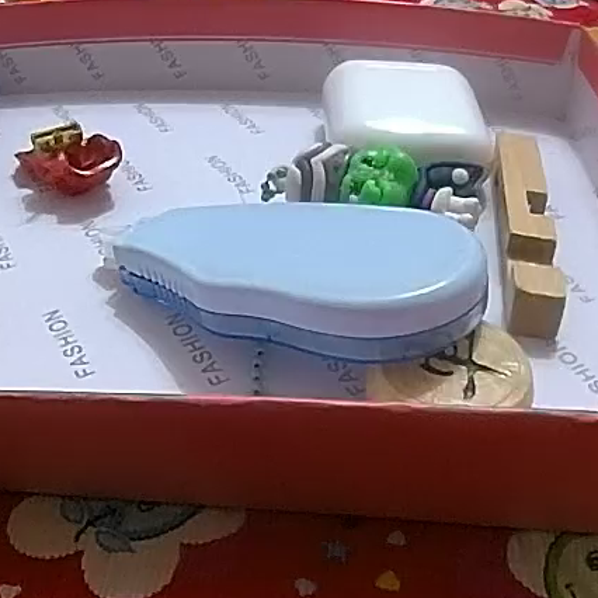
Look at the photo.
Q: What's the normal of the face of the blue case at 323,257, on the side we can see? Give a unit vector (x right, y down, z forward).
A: x=-0.14, y=-0.82, z=-0.55
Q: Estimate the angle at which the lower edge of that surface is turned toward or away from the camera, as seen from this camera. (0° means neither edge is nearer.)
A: 59 degrees toward
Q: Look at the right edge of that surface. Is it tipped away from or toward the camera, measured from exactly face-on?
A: Toward
